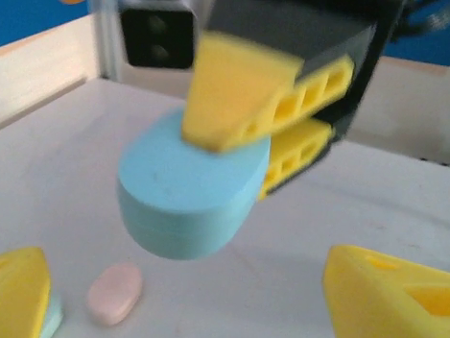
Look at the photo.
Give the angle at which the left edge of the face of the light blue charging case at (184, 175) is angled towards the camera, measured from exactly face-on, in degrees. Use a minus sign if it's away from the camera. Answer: 6
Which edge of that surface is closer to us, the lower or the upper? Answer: lower
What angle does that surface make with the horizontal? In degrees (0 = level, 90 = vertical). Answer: 4 degrees
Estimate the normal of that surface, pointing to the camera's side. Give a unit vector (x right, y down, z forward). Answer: [0.13, -0.77, -0.63]
